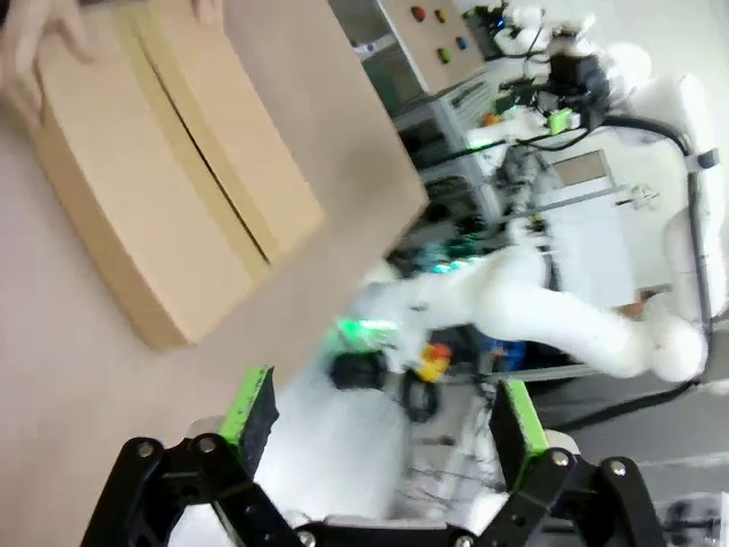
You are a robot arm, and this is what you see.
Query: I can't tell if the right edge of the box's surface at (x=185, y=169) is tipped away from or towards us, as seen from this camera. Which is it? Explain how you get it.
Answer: Normal (right, down, forward): (0.75, -0.17, -0.63)
Result: away
